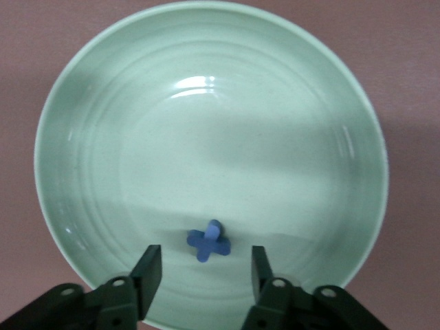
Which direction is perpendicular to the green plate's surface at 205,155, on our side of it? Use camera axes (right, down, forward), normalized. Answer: (-0.09, 0.26, -0.96)
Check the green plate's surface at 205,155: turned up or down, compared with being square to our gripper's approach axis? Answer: Down.
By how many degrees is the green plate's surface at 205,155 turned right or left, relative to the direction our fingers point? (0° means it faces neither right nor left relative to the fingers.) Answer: 5° left.
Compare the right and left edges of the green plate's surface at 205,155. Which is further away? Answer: Left.
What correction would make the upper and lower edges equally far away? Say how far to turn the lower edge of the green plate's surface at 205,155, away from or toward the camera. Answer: Turn it 13° toward the camera.
